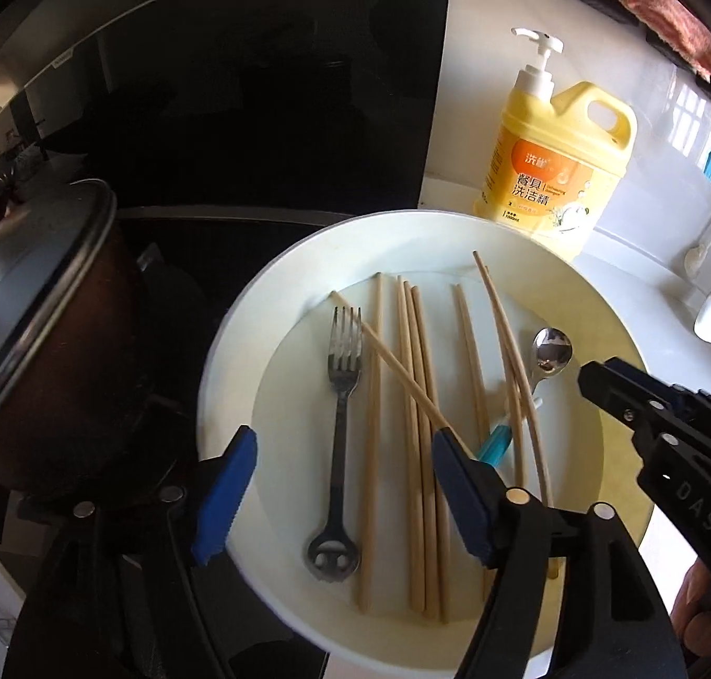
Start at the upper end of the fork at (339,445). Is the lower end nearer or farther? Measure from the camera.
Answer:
Nearer.
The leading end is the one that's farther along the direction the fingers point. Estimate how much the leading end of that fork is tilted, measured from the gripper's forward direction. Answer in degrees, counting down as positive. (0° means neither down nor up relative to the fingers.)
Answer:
-43
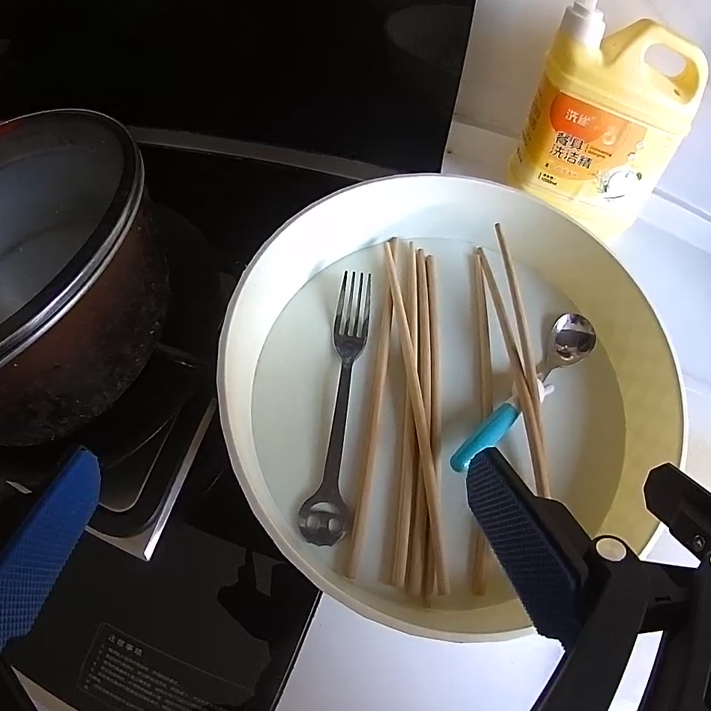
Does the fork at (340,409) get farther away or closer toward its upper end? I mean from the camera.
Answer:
Farther away.
